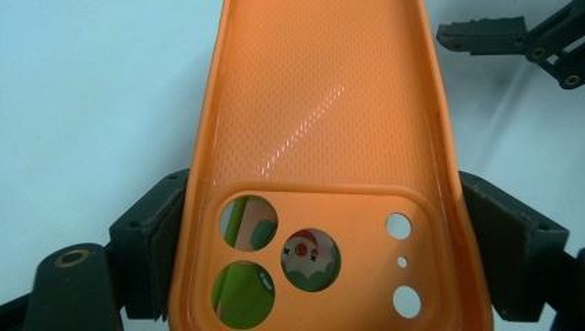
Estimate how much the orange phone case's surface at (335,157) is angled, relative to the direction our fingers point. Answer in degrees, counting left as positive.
-3
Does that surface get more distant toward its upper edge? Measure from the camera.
yes
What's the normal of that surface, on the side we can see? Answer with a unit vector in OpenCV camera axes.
x=0.04, y=-0.40, z=-0.92
